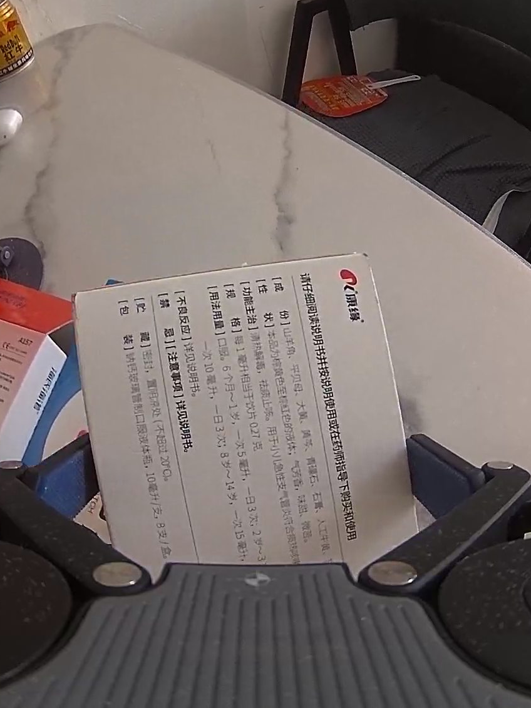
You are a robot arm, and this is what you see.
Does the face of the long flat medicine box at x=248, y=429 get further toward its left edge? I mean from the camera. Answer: Nope
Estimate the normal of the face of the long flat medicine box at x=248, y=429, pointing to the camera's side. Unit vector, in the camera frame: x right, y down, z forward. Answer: [0.19, -0.16, -0.97]
